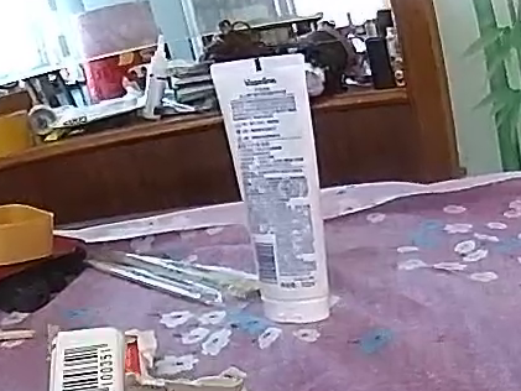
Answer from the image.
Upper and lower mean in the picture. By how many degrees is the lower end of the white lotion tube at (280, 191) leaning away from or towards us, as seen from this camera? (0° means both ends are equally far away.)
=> Away by 5°.
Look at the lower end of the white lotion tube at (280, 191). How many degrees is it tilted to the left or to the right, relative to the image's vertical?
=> Right by 9°.
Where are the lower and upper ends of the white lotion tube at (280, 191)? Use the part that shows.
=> (298, 326) and (257, 57)
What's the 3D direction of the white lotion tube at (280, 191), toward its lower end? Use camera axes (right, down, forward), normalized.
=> [0.14, 0.99, 0.09]
